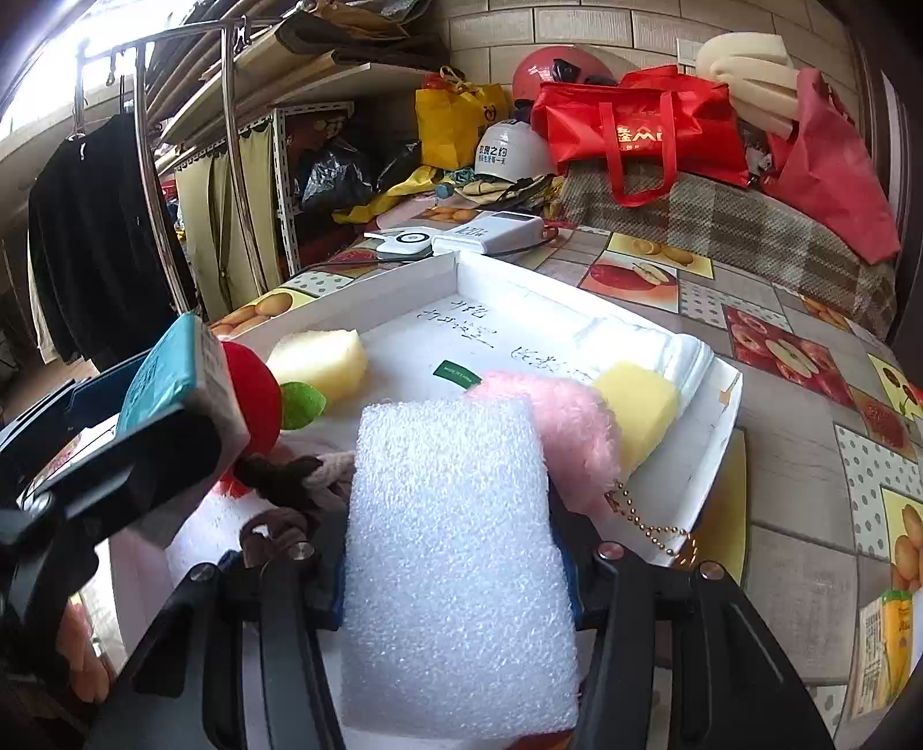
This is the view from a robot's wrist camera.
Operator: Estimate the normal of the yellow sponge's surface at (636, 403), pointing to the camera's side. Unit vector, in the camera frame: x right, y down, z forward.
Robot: (-0.02, -0.78, -0.62)
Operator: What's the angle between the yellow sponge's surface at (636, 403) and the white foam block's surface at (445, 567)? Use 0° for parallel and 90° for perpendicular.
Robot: 3 degrees
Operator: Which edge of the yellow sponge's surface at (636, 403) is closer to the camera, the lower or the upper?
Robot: The lower edge
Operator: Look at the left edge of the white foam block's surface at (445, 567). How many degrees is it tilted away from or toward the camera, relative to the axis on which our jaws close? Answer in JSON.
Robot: {"direction": "away", "degrees": 2}
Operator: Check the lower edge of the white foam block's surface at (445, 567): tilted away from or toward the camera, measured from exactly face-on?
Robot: Toward
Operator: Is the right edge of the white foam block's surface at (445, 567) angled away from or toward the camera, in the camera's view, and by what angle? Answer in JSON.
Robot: {"direction": "toward", "degrees": 4}
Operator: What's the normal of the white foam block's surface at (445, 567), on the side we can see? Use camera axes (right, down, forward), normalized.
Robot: (-0.03, -0.75, -0.66)
